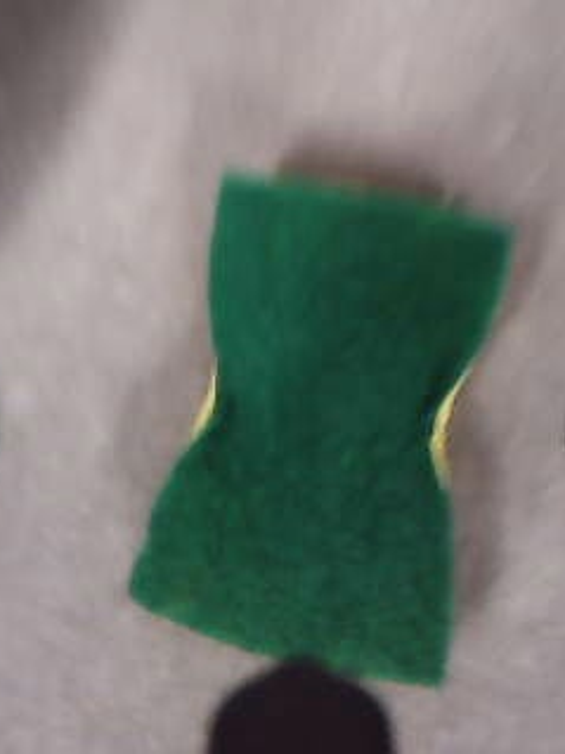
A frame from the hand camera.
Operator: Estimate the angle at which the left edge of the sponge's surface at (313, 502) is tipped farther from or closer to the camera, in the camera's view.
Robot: 2° closer.
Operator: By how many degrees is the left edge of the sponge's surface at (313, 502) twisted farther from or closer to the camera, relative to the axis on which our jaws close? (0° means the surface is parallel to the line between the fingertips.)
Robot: 0°.
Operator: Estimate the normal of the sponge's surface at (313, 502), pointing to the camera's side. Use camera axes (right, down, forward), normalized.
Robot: (0.01, -0.04, -1.00)
